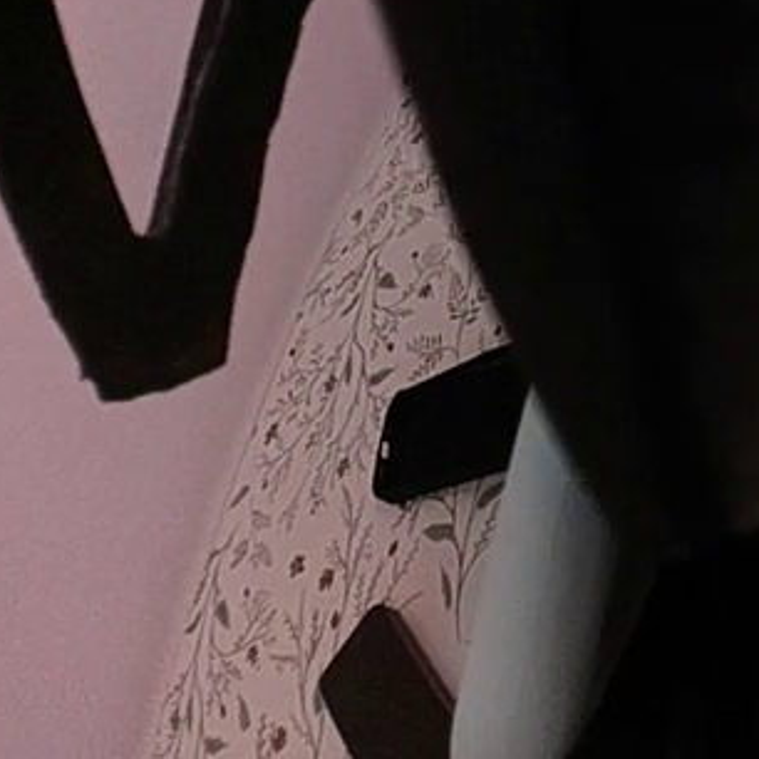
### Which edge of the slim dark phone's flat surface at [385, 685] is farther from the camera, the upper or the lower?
upper

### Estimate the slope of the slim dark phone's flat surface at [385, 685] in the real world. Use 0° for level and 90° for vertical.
1°

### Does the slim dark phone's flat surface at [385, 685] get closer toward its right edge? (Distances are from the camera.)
yes

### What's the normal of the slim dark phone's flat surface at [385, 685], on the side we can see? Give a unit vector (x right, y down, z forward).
[-0.73, -0.46, -0.50]

